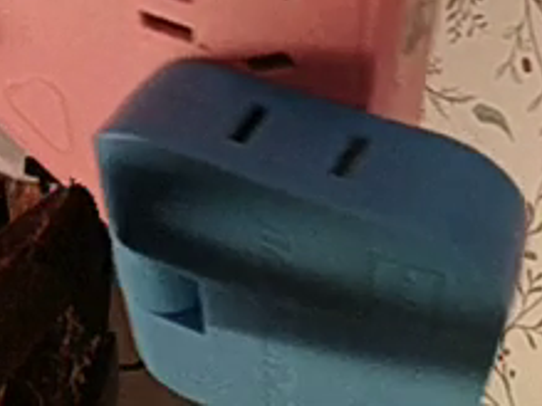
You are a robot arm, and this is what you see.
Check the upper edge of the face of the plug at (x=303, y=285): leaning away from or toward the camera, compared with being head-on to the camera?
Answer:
toward the camera
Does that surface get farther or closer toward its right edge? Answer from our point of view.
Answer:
closer
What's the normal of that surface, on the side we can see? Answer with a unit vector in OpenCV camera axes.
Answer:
x=-0.40, y=0.66, z=-0.63
